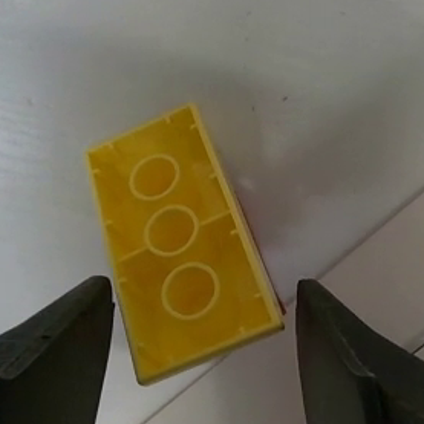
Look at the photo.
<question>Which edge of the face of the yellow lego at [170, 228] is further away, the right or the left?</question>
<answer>left</answer>
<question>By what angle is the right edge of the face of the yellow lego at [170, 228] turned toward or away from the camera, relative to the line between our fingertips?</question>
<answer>toward by 15 degrees</answer>
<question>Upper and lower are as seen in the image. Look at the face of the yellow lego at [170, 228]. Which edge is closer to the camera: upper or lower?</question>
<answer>lower</answer>
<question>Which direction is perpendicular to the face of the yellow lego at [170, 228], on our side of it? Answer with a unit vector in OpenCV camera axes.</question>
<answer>[-0.29, -0.46, -0.84]</answer>
